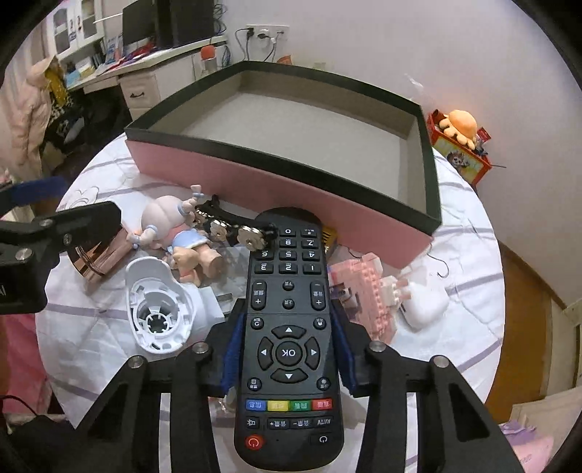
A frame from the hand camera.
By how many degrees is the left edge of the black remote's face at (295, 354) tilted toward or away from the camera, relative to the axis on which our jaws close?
toward by 2°
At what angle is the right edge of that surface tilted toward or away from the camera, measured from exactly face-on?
away by 5°
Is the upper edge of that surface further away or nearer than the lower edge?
further away
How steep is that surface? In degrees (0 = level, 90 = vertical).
12°
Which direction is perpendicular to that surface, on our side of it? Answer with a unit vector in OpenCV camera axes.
x=0.06, y=-0.69, z=-0.72
